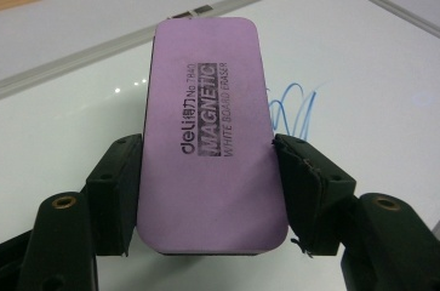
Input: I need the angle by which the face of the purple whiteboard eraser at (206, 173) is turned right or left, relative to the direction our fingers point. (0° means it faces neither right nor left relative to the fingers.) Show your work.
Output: Normal (right, down, forward): [0.12, -0.32, -0.94]
Fingers: [-0.13, -0.32, 0.94]
Result: left by 1°
